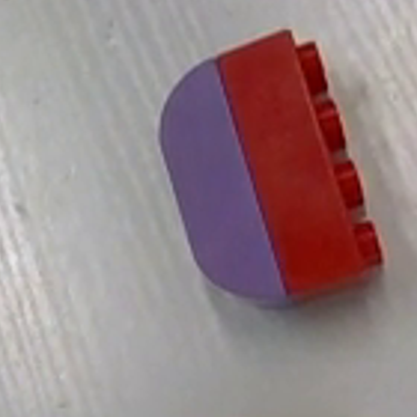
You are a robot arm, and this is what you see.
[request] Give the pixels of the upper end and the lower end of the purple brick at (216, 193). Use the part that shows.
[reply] (177, 73) and (254, 311)
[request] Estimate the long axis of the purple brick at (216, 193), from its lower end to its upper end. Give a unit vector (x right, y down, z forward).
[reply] [-0.31, -0.93, 0.19]
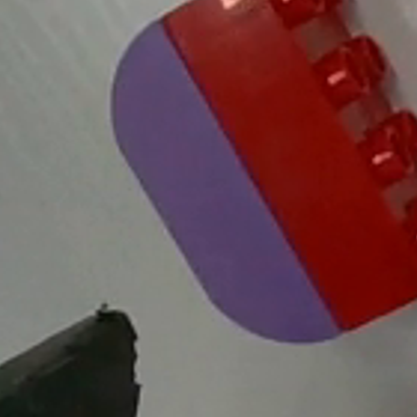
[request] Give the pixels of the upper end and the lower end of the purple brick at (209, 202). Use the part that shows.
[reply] (118, 42) and (299, 358)
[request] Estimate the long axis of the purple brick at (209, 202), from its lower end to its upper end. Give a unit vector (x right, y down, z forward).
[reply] [-0.49, -0.87, -0.11]
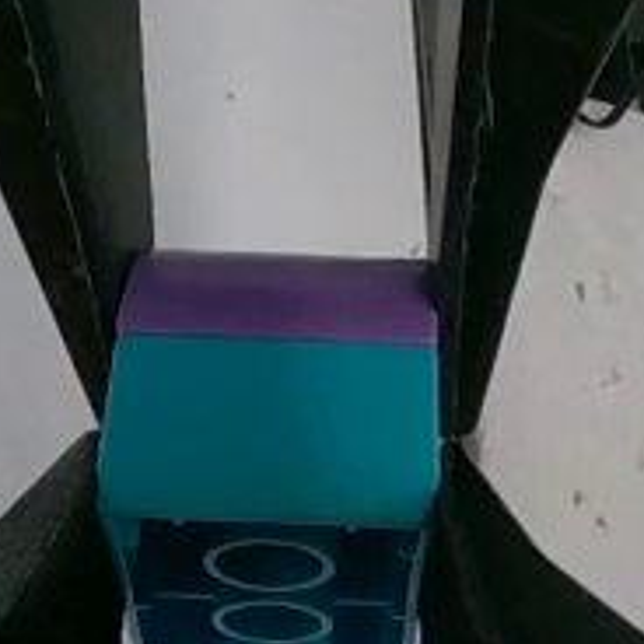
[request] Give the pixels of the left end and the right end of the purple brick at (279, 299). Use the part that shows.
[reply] (121, 294) and (437, 304)
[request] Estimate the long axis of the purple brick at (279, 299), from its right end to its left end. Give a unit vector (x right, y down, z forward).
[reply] [-1.00, -0.03, 0.02]
